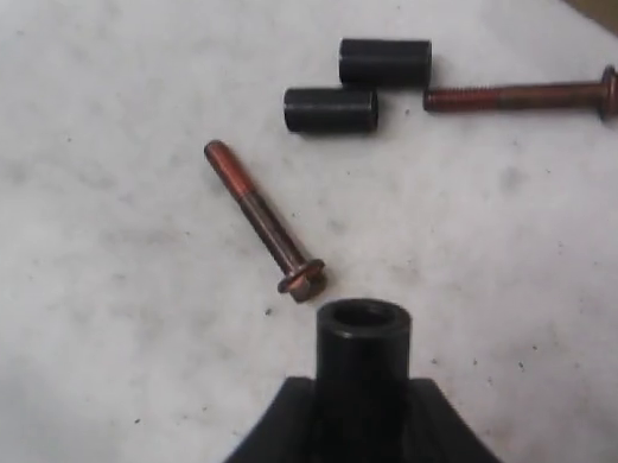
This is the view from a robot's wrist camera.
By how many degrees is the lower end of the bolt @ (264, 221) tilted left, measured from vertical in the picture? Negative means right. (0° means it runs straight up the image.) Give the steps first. Ends: lower (314, 296); upper (210, 142)
Result: -34
